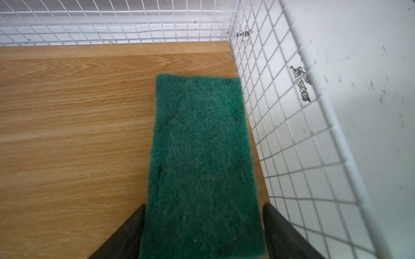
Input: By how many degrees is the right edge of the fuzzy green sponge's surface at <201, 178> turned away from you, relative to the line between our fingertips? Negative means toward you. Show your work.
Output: Normal (right, down, forward): x=0.08, y=-0.35, z=-0.93
Line between the fingertips: x=1.00, y=0.00, z=0.01
Result: 4
